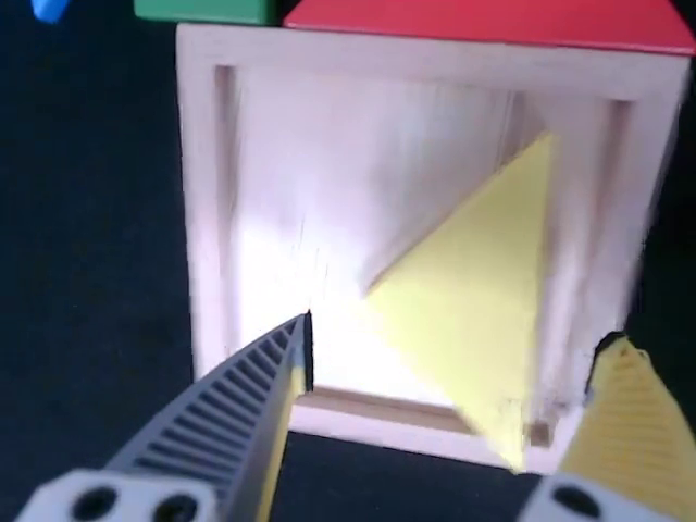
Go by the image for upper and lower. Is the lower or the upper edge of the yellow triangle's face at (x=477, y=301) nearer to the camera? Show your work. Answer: Normal (right, down, forward): (-0.21, 0.32, -0.92)
Result: upper
